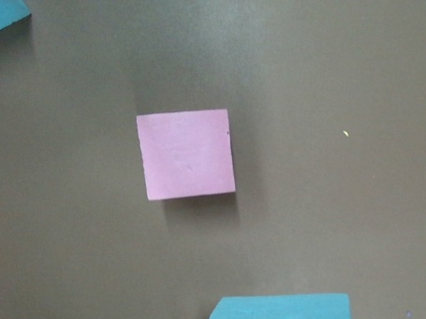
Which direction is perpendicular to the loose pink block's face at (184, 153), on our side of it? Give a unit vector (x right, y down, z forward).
x=-0.05, y=-0.02, z=-1.00
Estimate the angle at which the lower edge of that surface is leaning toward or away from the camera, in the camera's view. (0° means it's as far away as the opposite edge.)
2° toward.
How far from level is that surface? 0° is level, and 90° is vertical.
1°.
